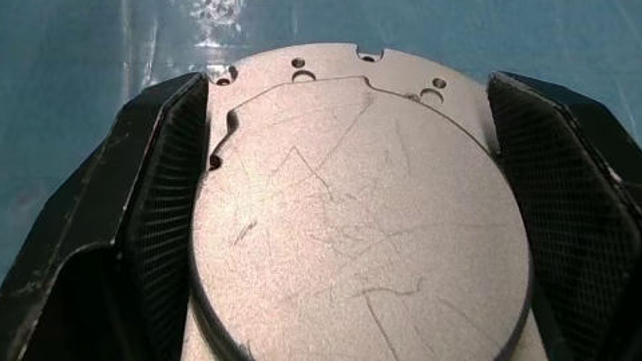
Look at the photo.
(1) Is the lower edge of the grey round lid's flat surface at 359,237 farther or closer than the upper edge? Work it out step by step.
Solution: Normal (right, down, forward): (0.08, -0.54, -0.84)
Result: closer
